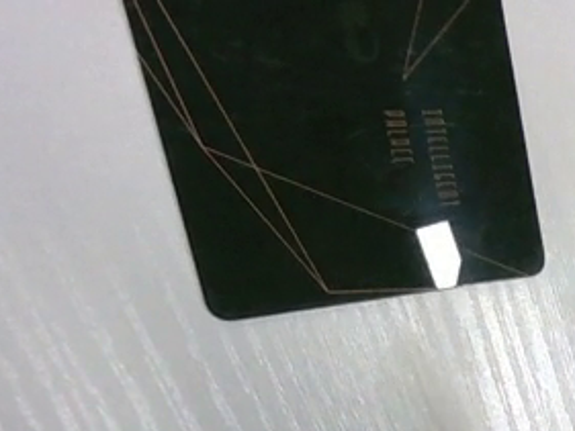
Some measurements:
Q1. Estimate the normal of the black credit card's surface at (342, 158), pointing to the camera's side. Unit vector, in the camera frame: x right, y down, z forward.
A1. (0.17, -0.16, -0.97)

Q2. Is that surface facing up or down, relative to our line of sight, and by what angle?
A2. up by 13 degrees

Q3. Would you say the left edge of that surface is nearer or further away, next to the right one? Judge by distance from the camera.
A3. nearer

